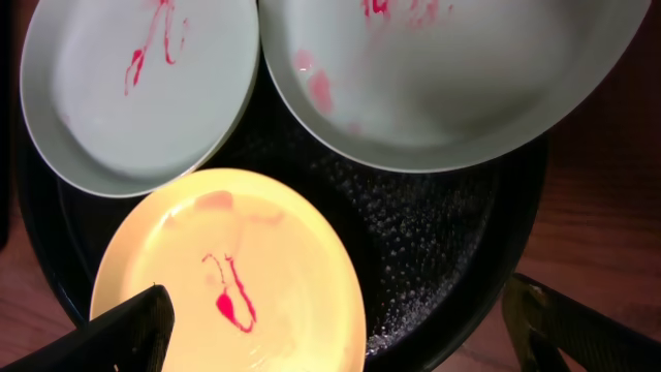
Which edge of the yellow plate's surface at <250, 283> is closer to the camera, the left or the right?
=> The right edge.
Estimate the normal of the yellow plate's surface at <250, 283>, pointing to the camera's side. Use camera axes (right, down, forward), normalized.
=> [-0.24, -0.07, -0.97]
